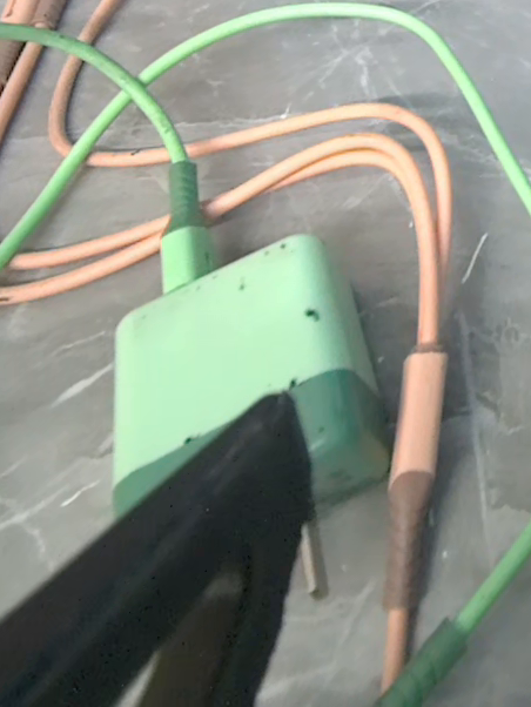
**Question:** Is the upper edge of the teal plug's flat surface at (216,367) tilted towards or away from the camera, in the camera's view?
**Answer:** away

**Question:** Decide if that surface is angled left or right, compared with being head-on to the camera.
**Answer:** left

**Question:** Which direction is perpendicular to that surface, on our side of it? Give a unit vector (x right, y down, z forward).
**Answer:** [-0.40, -0.39, -0.83]

